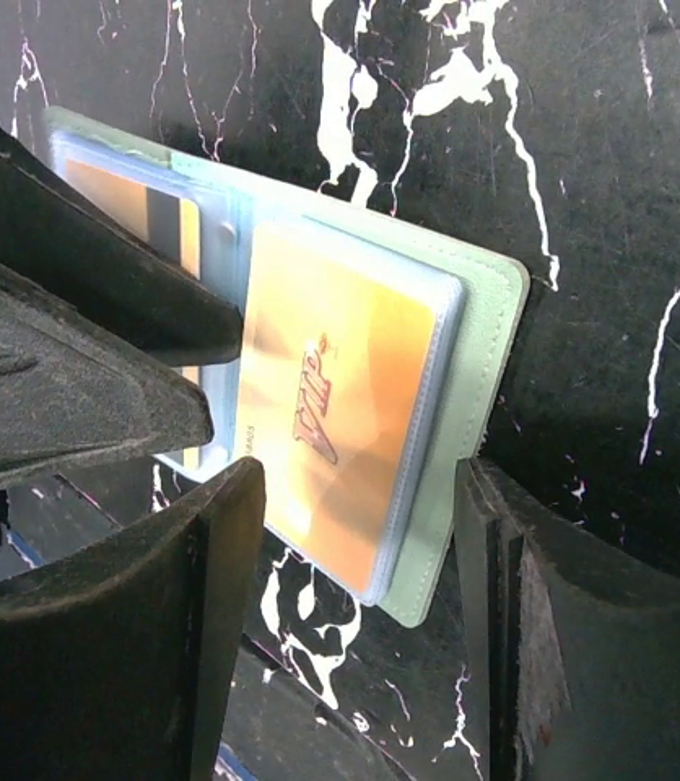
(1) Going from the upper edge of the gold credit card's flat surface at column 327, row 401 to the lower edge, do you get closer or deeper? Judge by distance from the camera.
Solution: deeper
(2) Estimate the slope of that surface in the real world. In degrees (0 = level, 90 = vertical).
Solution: 3 degrees
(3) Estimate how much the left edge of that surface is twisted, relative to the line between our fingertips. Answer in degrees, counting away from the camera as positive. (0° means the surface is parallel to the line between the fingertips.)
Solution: 36
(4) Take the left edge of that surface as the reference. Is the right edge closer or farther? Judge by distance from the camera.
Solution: closer
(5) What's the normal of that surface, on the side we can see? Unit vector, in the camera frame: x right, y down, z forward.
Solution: [-0.62, 0.25, -0.74]
